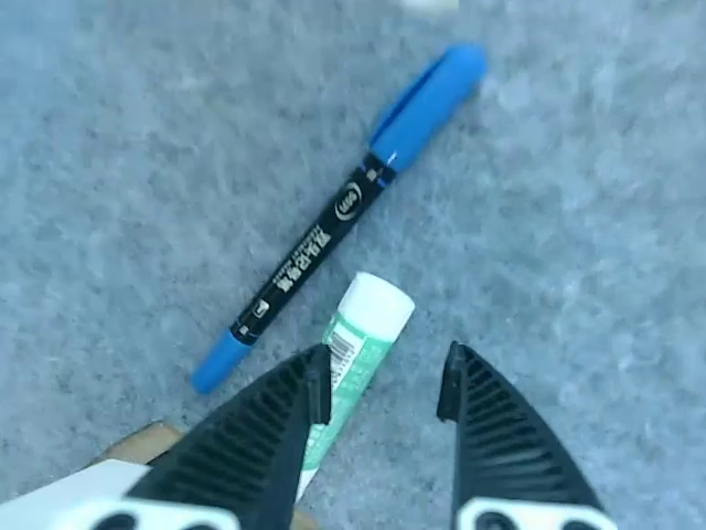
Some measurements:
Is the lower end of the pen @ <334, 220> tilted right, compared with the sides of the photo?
No.
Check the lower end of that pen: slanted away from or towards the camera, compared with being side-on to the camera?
Away from the camera.
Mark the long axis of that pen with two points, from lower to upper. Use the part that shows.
<198, 391> and <474, 43>
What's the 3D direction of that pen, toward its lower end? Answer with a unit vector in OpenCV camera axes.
x=-0.62, y=0.75, z=0.24
